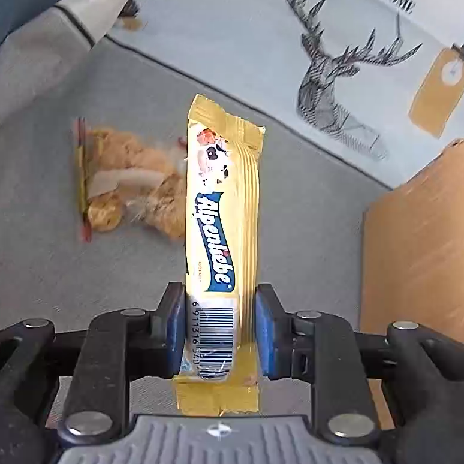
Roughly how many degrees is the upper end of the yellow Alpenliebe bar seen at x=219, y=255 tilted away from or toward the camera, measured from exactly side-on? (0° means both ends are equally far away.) away from the camera by 15 degrees
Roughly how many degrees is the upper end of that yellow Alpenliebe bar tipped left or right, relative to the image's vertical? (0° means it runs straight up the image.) right by 1 degree
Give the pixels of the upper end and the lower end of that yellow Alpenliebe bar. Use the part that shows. x=221, y=94 and x=218, y=415
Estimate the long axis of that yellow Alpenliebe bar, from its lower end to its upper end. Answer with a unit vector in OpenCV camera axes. (0.00, -0.96, 0.27)
